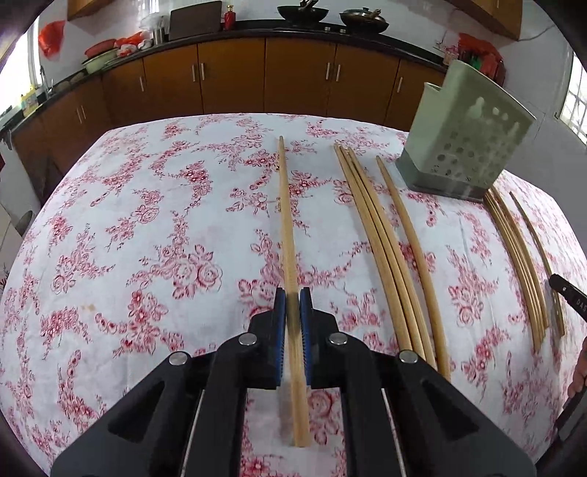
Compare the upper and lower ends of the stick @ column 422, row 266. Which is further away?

upper

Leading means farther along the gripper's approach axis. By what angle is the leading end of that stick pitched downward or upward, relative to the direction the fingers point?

up by 38°

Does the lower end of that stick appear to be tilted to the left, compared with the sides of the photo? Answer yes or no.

no

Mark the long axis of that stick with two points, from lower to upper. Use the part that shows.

column 445, row 381 and column 376, row 156

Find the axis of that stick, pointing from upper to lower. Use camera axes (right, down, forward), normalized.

[0.01, 0.80, -0.60]

